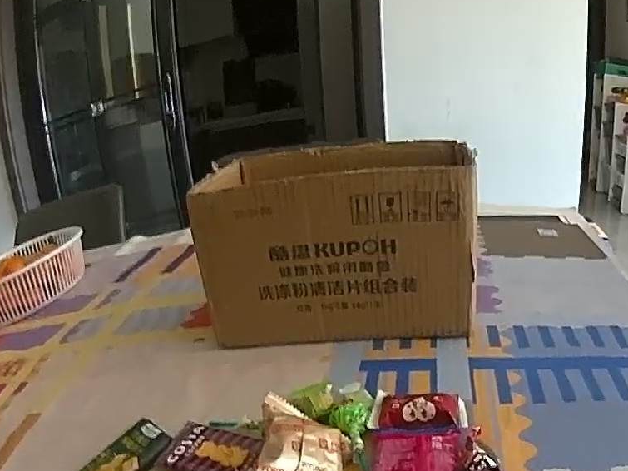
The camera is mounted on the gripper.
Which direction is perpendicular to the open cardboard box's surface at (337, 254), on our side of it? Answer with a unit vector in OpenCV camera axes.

x=-0.19, y=0.34, z=-0.92

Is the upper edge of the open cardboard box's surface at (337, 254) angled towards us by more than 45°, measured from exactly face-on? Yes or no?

No

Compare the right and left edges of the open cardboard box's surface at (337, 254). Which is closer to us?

The right edge

